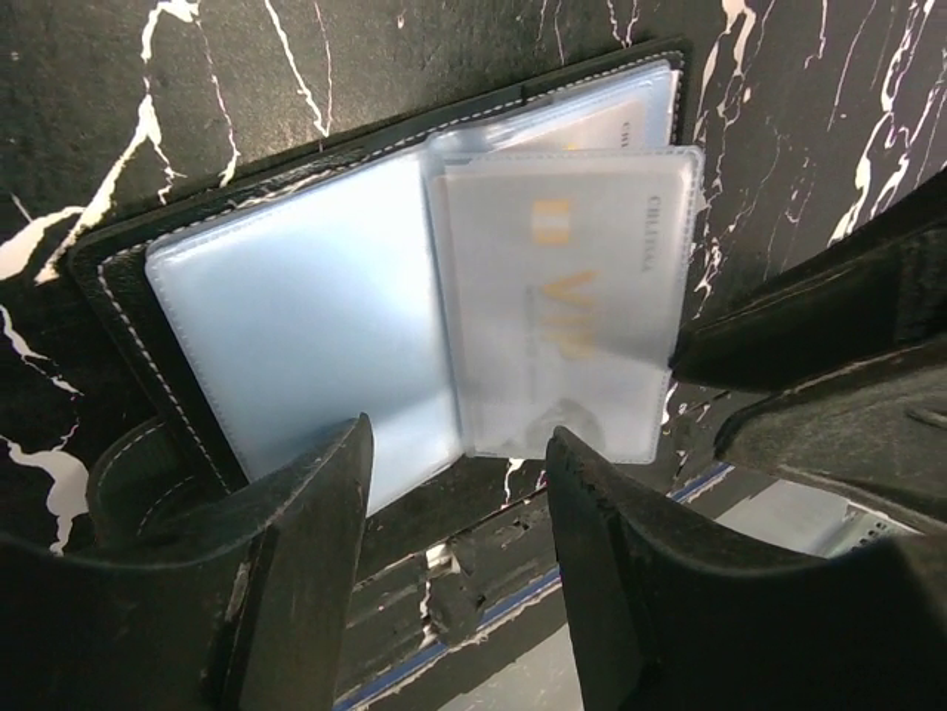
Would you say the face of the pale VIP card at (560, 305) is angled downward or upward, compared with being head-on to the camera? Down.
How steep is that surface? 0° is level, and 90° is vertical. 44 deg.
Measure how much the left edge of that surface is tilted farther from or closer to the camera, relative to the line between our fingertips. Farther by 8 deg.
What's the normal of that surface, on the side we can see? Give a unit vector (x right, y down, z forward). x=-0.13, y=0.57, z=-0.81
